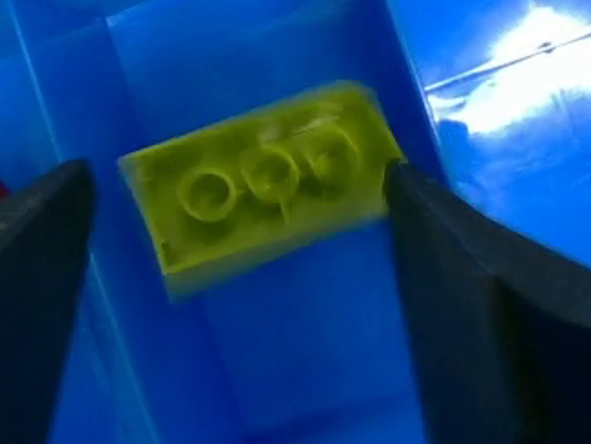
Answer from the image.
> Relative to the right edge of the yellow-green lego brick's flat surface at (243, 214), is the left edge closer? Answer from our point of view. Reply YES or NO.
NO
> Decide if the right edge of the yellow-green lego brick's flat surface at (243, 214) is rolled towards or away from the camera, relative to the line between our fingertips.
Towards the camera
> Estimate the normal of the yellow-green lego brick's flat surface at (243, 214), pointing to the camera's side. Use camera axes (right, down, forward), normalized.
(-0.11, 0.12, -0.99)
